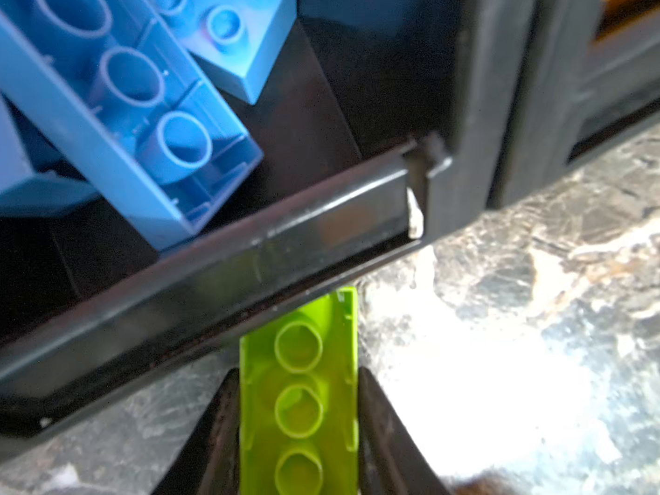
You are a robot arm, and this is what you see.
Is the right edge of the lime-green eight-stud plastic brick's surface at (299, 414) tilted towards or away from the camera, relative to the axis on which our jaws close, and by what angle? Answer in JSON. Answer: {"direction": "towards", "degrees": 3}
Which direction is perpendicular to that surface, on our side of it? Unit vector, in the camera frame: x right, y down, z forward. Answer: x=0.06, y=-0.04, z=-1.00
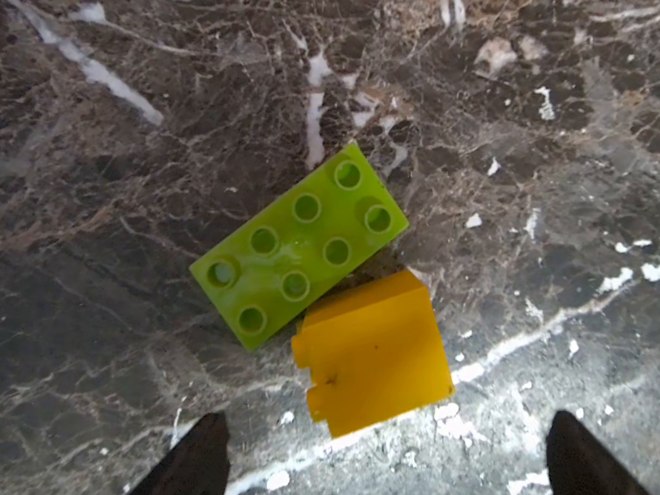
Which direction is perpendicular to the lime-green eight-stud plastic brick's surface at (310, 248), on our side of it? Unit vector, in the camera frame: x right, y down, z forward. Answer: x=-0.01, y=0.11, z=-0.99
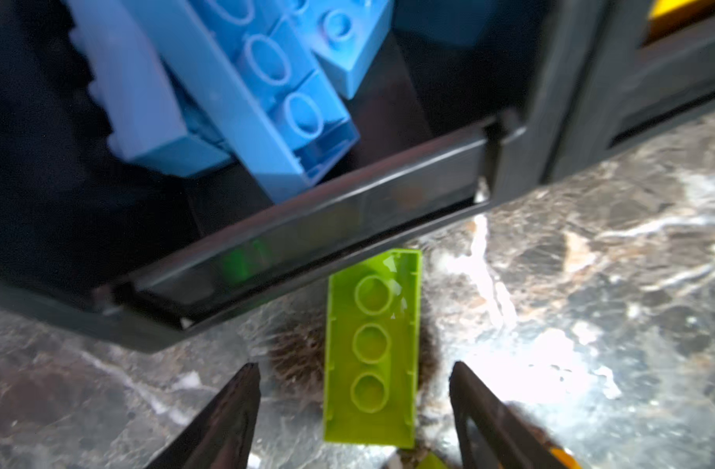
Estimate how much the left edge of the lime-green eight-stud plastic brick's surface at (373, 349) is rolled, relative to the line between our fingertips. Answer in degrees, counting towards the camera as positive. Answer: -2
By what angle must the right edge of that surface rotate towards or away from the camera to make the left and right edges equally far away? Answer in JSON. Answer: {"turn": "towards", "degrees": 3}
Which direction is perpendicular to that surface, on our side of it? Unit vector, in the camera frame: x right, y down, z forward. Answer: x=0.00, y=0.00, z=-1.00
